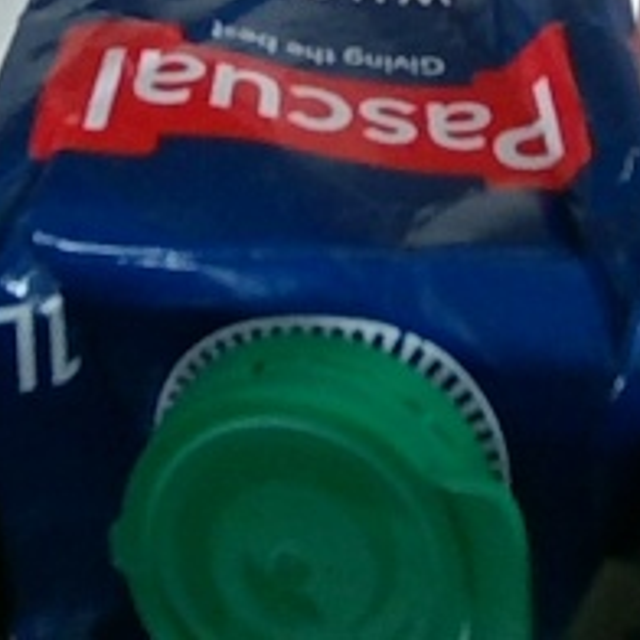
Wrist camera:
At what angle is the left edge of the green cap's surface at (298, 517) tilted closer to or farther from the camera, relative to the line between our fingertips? 1° closer
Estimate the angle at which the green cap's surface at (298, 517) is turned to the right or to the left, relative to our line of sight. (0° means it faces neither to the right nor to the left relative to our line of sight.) 4° left
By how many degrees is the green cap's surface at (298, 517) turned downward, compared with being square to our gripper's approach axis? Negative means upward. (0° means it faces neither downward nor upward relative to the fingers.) 6
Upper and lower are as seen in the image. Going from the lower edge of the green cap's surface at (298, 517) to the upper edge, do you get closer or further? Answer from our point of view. closer
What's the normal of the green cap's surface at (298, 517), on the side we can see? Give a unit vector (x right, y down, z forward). x=-0.05, y=0.53, z=-0.85
